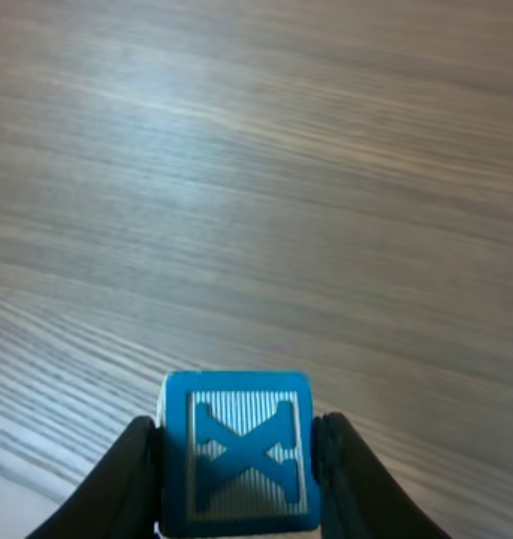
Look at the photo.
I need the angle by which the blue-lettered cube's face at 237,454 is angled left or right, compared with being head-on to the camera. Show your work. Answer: Normal (right, down, forward): (0.16, -0.43, -0.89)
Result: Right by 7 degrees
